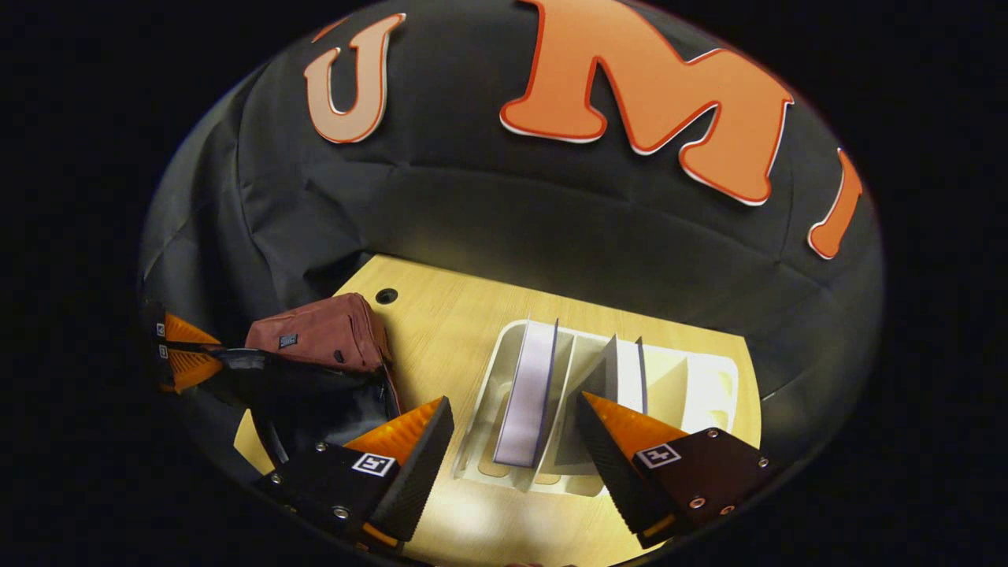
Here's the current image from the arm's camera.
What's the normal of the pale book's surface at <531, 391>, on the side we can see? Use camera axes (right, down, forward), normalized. [0.04, -0.70, -0.71]
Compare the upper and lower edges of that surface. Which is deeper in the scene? Upper.
